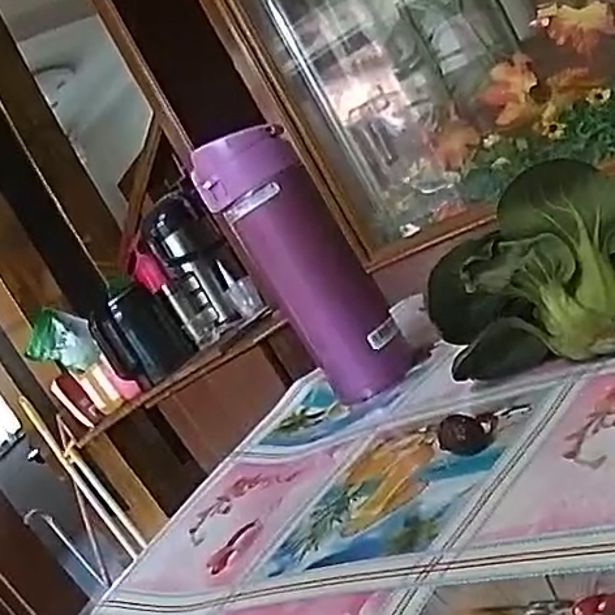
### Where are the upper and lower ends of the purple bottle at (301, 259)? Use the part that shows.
(221, 131) and (384, 389)

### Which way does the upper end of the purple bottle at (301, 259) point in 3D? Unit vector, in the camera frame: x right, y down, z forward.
[-0.55, -0.83, -0.09]

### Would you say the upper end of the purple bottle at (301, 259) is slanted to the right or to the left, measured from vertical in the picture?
left

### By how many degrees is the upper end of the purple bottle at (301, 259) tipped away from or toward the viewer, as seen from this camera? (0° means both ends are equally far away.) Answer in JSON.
{"direction": "toward", "degrees": 2}

